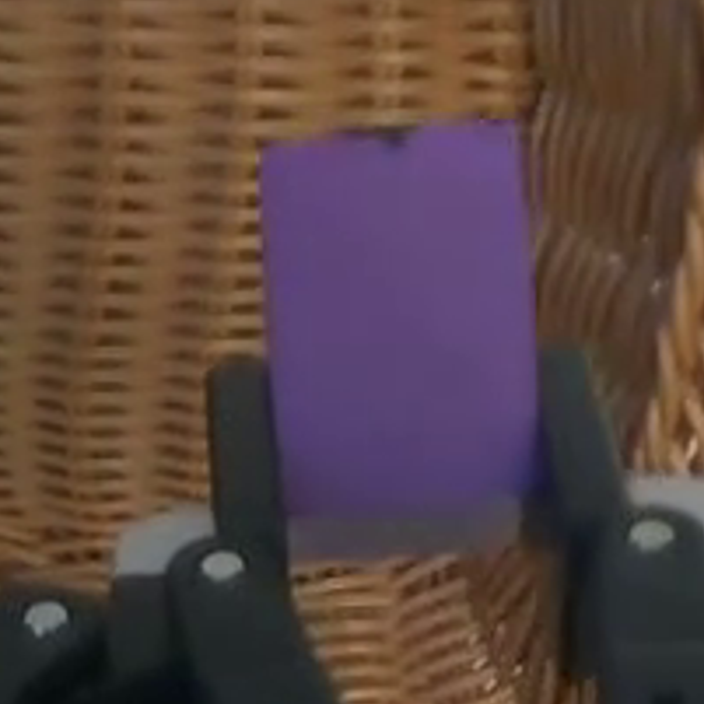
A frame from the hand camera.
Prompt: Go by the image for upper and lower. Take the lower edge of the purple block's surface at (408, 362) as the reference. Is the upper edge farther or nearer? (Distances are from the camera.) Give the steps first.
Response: Normal (right, down, forward): (-0.01, -0.26, -0.97)
Result: farther

